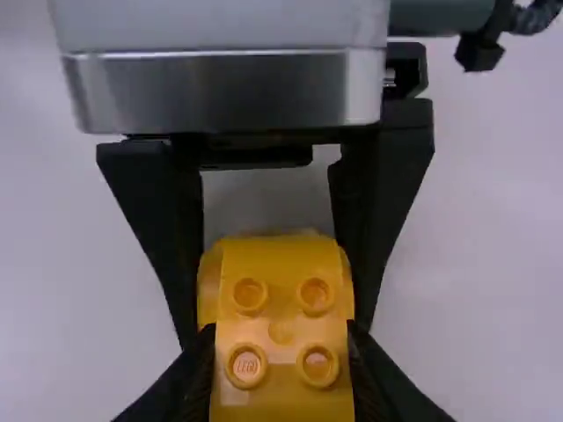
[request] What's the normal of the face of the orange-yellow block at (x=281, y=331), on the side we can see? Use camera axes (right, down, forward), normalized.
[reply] [0.03, -0.47, -0.88]
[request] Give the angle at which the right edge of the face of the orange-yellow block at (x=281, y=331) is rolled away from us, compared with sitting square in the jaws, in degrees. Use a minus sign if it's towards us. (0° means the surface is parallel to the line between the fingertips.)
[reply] 2
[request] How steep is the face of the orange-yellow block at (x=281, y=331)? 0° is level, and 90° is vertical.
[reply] 4 deg.
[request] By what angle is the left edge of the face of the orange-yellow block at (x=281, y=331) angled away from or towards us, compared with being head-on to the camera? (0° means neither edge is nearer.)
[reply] Towards by 2 deg.
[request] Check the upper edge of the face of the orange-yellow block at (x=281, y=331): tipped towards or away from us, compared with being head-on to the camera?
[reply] Away.
